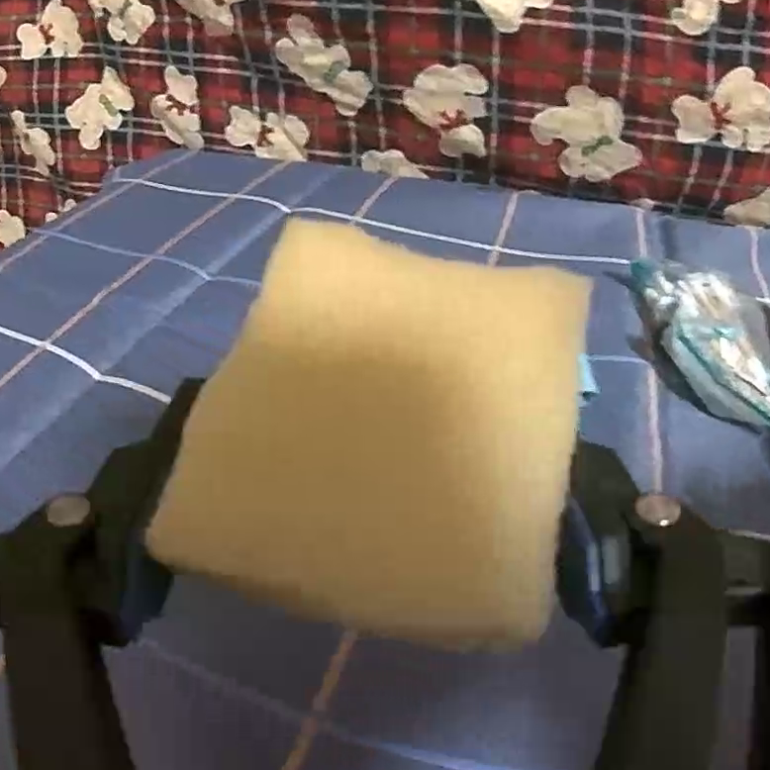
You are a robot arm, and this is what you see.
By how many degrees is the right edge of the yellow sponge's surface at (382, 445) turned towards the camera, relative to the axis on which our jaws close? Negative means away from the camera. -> 0
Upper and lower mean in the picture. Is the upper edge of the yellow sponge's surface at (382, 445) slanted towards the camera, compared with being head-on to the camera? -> Nope.
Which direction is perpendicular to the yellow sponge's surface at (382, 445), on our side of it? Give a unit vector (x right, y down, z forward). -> [0.04, -0.47, -0.88]
